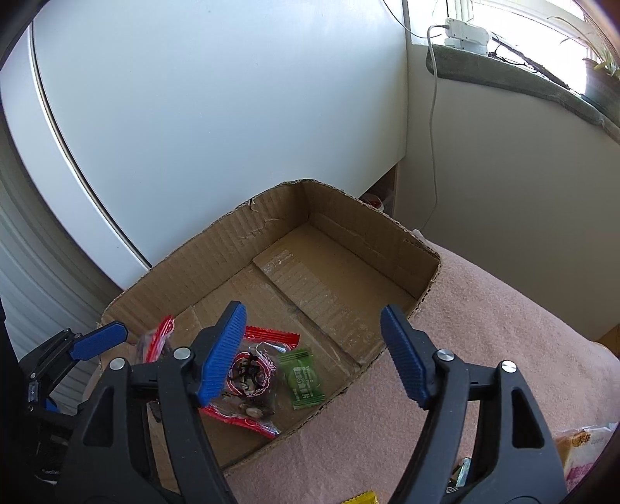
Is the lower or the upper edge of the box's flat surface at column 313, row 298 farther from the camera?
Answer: Upper
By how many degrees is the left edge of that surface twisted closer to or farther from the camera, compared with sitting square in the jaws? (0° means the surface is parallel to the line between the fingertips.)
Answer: Farther by 8°
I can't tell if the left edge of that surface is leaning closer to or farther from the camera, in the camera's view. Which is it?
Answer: Farther
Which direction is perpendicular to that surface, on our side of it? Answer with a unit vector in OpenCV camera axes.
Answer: (-0.15, -0.62, -0.77)
